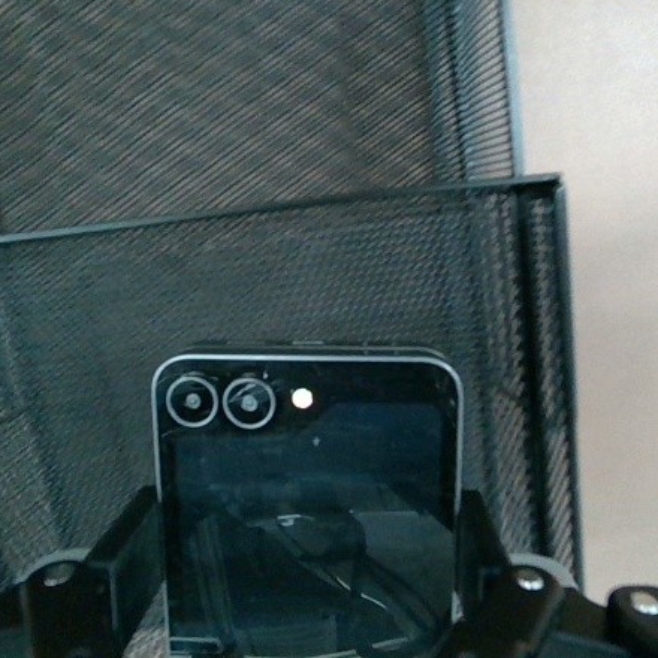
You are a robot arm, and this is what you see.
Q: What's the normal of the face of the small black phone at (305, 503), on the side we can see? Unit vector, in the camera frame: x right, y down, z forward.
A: [-0.04, 0.17, -0.98]
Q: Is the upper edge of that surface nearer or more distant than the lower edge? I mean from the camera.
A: nearer
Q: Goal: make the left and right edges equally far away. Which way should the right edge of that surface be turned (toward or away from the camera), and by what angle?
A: turn it away from the camera by 5°
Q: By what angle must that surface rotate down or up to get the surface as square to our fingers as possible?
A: 0°
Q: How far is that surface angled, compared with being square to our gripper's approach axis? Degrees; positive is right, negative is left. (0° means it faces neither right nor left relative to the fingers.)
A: 0
